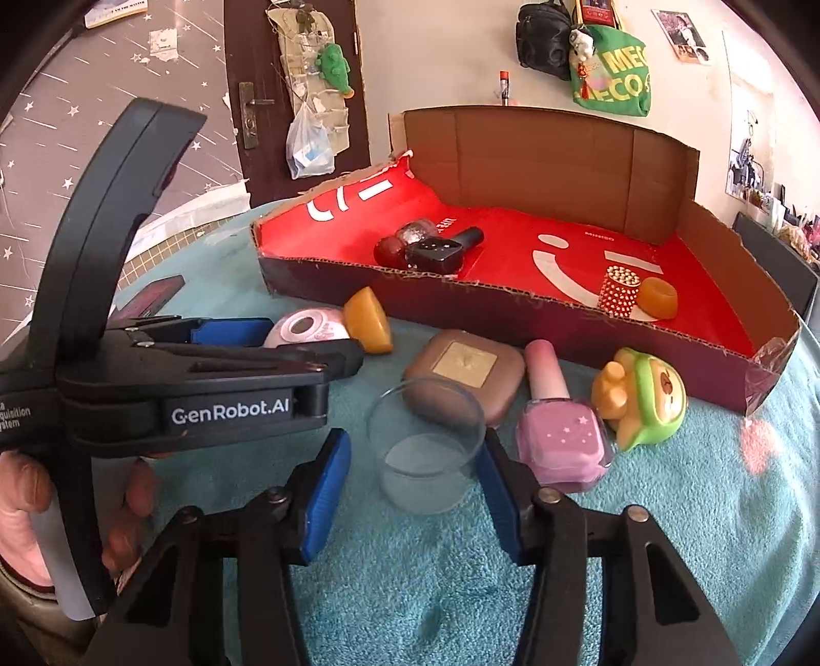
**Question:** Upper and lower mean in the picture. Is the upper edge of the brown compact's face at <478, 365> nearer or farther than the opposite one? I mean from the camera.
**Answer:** farther

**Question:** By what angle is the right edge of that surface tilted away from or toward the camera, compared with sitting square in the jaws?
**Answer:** 3° toward

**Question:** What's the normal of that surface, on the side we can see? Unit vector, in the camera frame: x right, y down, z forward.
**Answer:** (-0.06, -0.78, -0.63)

